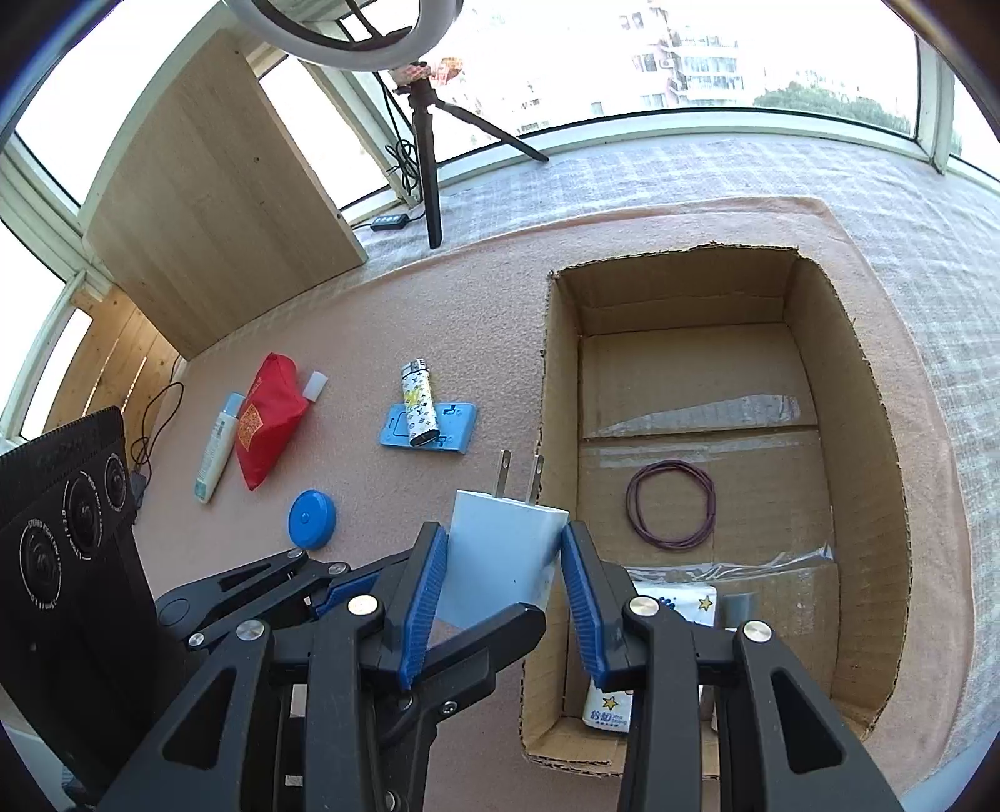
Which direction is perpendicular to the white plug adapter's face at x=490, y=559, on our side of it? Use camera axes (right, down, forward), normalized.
[-0.42, -0.23, -0.88]

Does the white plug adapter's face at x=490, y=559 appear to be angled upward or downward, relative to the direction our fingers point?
Up.

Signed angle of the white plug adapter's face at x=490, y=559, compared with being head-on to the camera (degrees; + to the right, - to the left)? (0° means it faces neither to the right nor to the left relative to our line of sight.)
-27

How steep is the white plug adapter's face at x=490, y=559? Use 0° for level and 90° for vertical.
15°.

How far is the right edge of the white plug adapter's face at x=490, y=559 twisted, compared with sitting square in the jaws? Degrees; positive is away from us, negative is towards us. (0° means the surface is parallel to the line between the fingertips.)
-25

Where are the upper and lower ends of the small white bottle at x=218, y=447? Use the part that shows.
x=238, y=393 and x=201, y=502

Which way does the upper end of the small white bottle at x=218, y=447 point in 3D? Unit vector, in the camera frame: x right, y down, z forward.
[0.29, -0.91, 0.30]

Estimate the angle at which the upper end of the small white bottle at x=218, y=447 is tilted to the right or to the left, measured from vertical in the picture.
Right by 19°.

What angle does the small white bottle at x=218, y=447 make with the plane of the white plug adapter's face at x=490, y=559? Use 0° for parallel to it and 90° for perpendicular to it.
10°.

